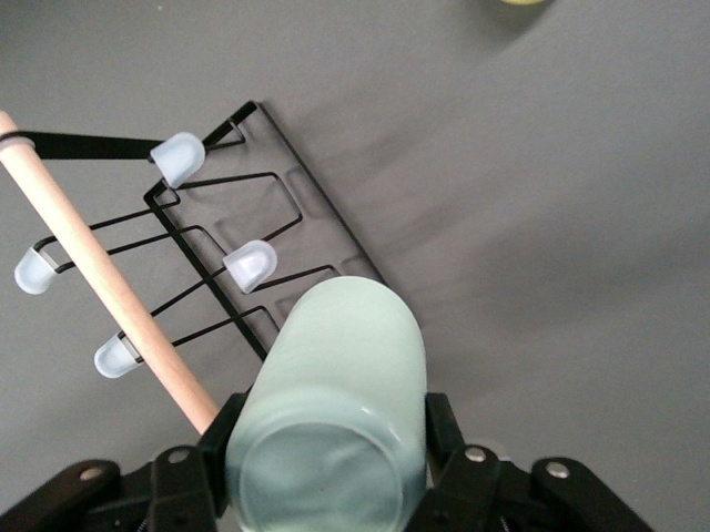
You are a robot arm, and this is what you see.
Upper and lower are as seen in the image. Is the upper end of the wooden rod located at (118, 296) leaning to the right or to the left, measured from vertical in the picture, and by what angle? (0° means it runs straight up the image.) to the left by 36°
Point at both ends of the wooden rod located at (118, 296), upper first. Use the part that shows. (9, 145) and (211, 426)
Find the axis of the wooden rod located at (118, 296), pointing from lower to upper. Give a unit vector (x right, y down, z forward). x=-0.54, y=-0.84, z=-0.10
